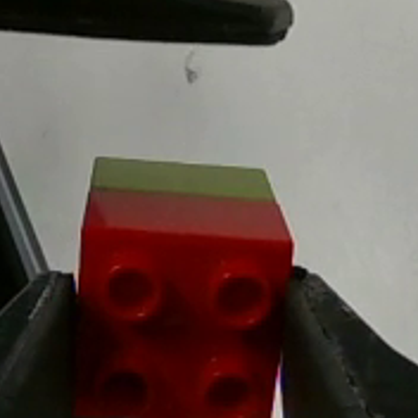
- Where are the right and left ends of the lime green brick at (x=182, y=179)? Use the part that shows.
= (x=273, y=185) and (x=92, y=172)
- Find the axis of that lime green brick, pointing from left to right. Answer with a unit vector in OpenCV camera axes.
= [0.99, 0.07, 0.10]
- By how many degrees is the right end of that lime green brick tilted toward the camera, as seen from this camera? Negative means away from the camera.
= -4
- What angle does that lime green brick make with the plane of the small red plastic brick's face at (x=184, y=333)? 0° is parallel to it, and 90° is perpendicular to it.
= 0 deg.
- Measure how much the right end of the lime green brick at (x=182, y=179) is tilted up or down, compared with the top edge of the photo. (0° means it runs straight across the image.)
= Down by 4 deg.
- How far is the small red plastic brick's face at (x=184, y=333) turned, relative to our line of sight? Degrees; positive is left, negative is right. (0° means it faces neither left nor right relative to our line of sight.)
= -3
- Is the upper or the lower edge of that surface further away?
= Lower.
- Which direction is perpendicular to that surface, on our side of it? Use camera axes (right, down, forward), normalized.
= [0.08, 0.24, -0.97]
